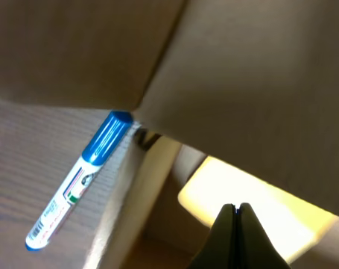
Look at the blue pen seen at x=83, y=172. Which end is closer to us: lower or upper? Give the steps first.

Ends: upper x=125, y=111; lower x=30, y=250
Axis, lower to upper (right, down, forward): [0.54, -0.70, -0.46]
Result: the upper end

